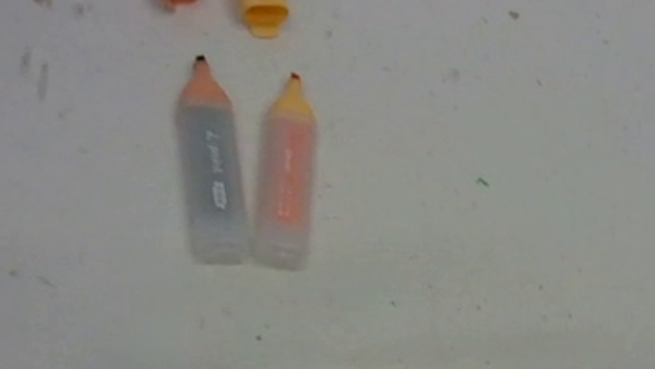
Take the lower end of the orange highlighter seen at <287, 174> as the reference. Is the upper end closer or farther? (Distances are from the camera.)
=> farther
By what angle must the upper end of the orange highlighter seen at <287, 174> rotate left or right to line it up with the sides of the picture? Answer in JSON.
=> {"turn": "left", "degrees": 4}
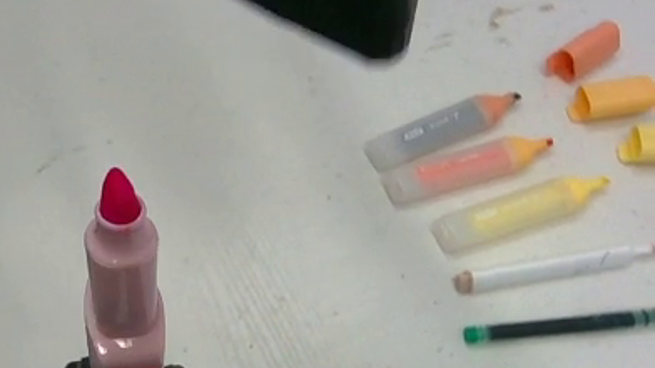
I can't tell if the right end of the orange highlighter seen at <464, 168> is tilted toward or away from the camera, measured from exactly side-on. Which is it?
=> away
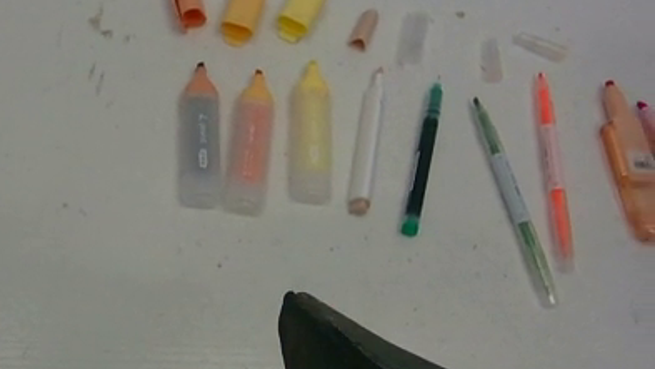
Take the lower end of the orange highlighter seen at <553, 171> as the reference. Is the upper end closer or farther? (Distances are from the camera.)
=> farther
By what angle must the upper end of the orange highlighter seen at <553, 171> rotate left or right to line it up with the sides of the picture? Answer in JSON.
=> {"turn": "right", "degrees": 8}
